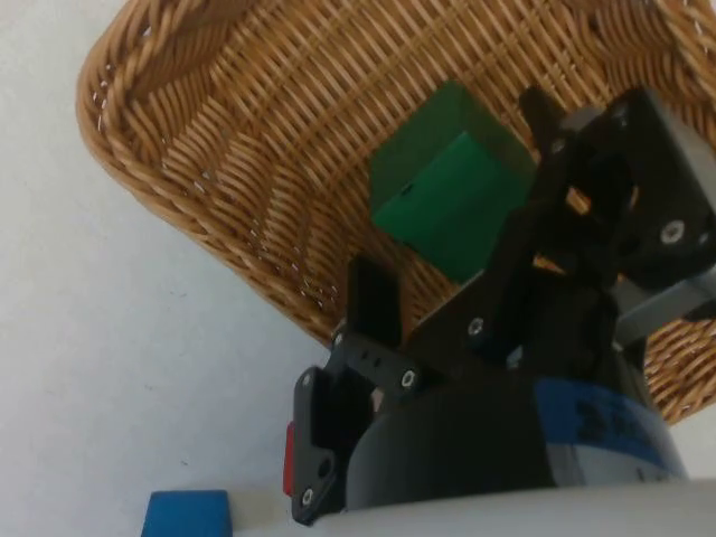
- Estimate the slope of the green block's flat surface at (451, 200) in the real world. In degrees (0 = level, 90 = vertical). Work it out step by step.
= Normal (right, down, forward): (-0.05, 0.63, -0.77)
Up: (0.02, 0.58, -0.81)
Result: 5°
